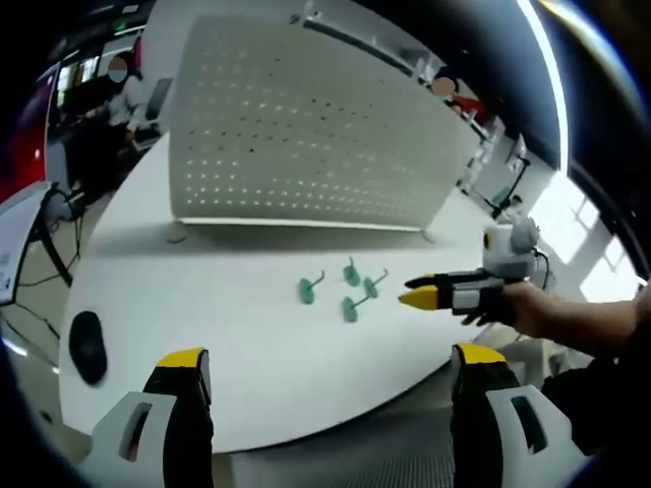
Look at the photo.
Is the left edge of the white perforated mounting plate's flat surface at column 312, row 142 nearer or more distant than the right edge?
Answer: nearer
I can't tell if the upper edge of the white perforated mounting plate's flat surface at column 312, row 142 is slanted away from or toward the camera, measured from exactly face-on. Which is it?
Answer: toward
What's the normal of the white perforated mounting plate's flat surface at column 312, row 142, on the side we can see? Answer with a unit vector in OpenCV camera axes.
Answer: x=0.35, y=0.69, z=-0.63
